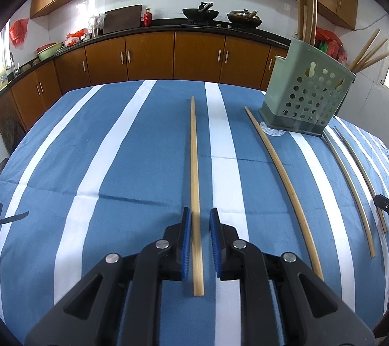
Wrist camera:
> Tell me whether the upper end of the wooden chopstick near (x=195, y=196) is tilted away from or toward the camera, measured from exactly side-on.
Away from the camera.
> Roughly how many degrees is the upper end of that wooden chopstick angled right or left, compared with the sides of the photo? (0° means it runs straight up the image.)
Left by 2°.
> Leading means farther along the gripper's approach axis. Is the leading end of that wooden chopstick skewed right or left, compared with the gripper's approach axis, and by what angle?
Left by 3°.
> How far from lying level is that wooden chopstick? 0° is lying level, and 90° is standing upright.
0°.
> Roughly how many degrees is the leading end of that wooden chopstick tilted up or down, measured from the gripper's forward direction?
Up by 37°.
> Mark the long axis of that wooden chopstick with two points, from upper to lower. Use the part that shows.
(x=192, y=96) and (x=199, y=296)
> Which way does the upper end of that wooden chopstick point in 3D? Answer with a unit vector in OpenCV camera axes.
x=-0.02, y=-0.79, z=0.62
